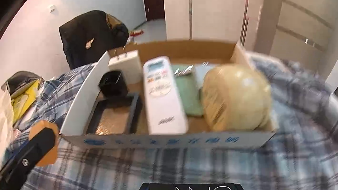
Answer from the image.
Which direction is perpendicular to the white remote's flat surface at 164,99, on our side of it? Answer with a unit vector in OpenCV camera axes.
x=-0.21, y=-0.63, z=-0.75
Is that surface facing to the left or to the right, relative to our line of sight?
Left.
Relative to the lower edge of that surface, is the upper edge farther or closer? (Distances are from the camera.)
Farther.
